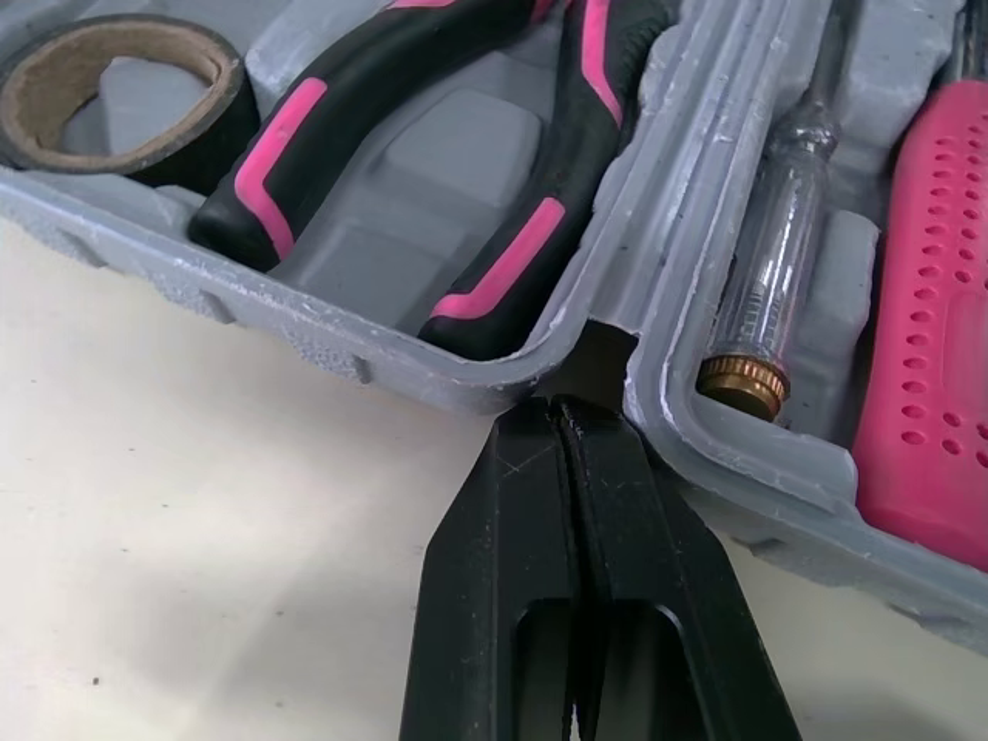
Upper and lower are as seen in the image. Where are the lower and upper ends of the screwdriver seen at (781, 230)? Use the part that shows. (732, 412) and (838, 13)
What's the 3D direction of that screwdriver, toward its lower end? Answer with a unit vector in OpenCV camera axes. [-0.40, 0.80, -0.45]
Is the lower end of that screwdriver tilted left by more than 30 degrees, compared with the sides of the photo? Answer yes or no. No
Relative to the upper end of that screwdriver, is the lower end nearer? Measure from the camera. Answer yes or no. Yes
